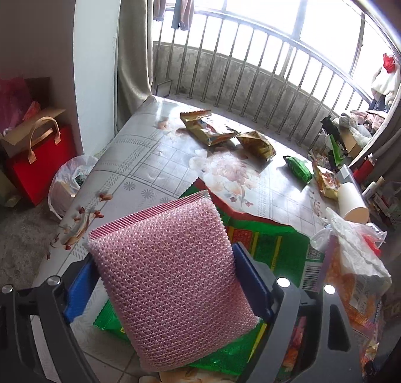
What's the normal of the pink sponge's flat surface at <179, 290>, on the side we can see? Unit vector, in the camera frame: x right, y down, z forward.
(0.33, -0.31, -0.89)
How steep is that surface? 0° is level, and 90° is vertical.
23 deg
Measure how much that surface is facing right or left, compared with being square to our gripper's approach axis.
10 deg right
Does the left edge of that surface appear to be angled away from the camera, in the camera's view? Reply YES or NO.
NO
